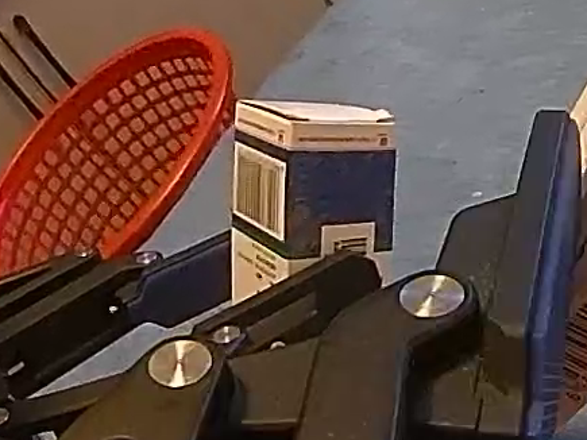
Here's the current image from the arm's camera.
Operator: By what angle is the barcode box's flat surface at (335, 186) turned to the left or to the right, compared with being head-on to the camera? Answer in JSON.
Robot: {"direction": "right", "degrees": 25}
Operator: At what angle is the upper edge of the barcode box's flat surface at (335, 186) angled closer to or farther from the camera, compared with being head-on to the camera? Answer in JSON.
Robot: {"direction": "closer", "degrees": 17}
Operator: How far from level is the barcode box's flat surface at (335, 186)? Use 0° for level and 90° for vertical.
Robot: 81 degrees
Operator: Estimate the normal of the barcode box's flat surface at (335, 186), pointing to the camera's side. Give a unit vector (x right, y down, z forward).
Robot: [0.36, 0.30, -0.88]
